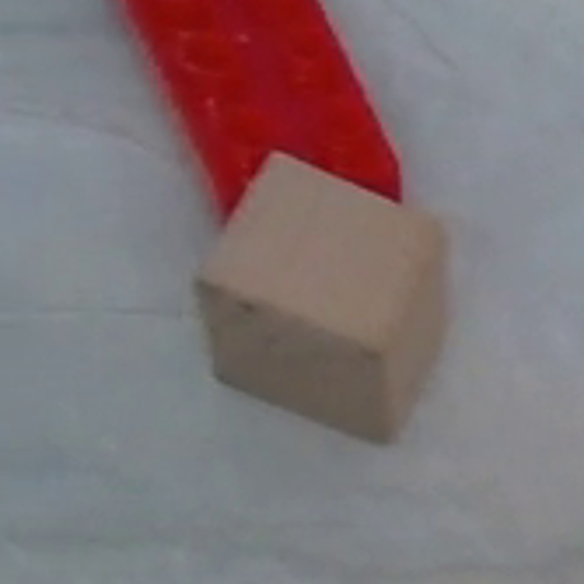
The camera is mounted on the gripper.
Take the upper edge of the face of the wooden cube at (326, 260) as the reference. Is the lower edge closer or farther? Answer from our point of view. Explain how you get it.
Normal (right, down, forward): x=-0.02, y=-0.56, z=-0.83
Result: Closer.
